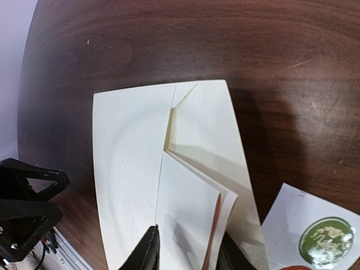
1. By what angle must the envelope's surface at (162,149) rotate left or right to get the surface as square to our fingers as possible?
Turn it 35 degrees right
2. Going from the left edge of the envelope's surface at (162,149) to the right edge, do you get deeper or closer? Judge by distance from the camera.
Closer
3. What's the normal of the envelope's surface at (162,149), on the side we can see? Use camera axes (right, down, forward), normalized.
(-0.56, 0.02, -0.83)
